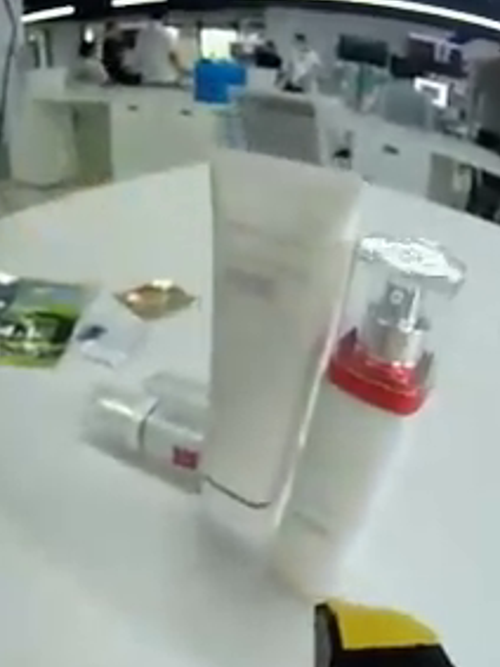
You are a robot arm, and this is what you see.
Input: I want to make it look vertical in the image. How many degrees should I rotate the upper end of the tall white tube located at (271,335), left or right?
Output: turn it 10 degrees left
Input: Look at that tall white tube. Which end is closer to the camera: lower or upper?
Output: upper
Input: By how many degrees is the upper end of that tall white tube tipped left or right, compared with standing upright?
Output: 1 degree right
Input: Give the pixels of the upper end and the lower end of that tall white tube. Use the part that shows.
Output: (294,157) and (233,511)
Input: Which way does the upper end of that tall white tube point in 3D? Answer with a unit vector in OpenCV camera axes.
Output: (0.14, -0.88, -0.45)
